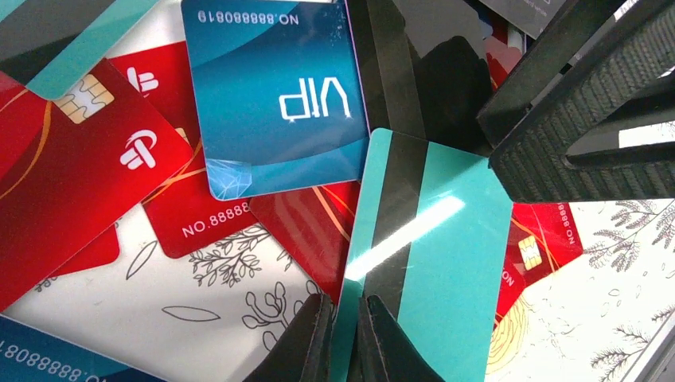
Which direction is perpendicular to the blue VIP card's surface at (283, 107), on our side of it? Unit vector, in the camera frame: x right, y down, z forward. x=0.36, y=-0.09, z=-0.93
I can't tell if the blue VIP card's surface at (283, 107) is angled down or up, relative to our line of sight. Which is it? Up.
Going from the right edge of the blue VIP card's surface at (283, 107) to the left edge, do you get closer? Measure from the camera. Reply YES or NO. YES
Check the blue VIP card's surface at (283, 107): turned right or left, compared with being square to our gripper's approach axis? Right.
